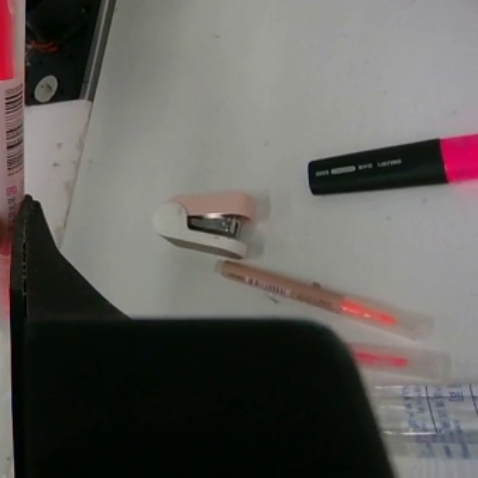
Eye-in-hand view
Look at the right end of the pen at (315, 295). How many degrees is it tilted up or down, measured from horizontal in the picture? down by 17°
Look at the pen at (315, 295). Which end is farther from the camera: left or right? left
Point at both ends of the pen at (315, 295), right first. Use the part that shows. (430, 330) and (217, 266)
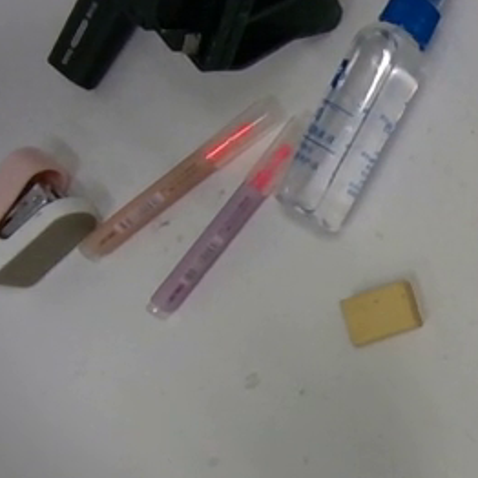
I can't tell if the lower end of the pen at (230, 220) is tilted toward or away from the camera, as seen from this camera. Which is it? away
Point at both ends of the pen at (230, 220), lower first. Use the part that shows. (156, 316) and (304, 126)
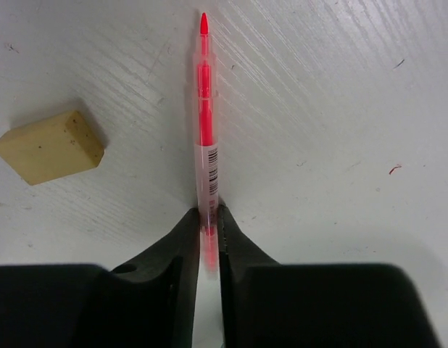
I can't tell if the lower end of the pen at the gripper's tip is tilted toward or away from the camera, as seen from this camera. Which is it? away
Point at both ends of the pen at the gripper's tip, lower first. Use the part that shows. (208, 270) and (203, 13)
